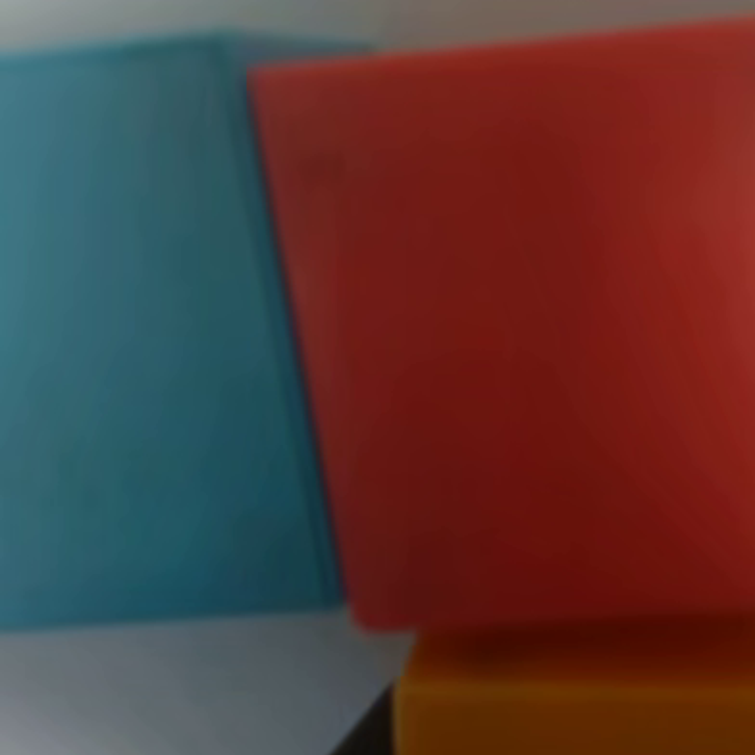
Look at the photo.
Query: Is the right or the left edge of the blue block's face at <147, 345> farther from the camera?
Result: the left edge
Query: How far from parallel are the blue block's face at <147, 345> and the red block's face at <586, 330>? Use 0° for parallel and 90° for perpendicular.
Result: 3 deg
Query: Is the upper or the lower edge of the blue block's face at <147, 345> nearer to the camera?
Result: the upper edge
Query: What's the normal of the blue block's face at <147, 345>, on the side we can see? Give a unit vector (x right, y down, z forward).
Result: x=-0.24, y=0.21, z=-0.95
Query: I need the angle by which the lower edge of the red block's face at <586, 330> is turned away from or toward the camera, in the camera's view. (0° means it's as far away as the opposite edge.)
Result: away from the camera by 13 deg
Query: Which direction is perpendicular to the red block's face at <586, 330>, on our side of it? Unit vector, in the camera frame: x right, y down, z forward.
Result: x=-0.25, y=0.26, z=-0.93
